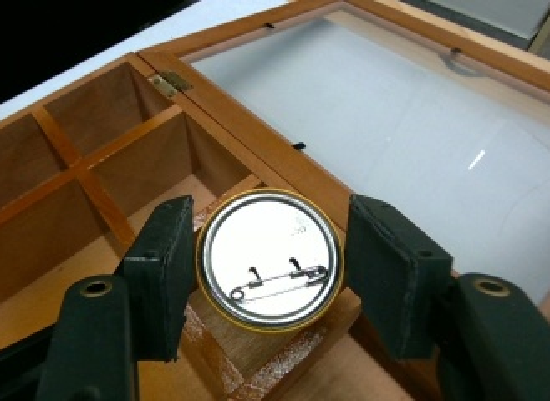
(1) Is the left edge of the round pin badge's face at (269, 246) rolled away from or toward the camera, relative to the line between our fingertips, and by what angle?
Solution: away from the camera by 1°
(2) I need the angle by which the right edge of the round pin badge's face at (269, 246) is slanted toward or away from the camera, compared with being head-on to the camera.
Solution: away from the camera by 4°
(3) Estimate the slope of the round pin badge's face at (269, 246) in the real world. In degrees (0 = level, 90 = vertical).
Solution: 12°
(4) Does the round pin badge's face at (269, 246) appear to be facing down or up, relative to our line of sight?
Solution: up
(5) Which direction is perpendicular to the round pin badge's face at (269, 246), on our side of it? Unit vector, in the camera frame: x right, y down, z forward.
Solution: x=0.07, y=-0.40, z=-0.91
